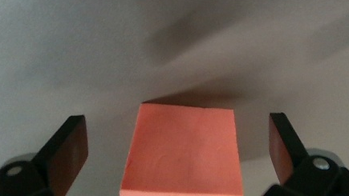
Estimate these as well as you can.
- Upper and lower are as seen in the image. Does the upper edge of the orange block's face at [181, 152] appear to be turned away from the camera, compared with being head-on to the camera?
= yes
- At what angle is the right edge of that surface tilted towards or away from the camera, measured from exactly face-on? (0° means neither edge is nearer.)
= 3 degrees away from the camera
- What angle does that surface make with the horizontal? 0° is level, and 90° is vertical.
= 89 degrees
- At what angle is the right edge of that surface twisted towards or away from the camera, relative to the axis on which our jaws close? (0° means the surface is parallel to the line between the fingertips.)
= 5 degrees away from the camera
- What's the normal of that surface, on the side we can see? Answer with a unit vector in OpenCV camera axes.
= (0.04, -0.71, -0.70)
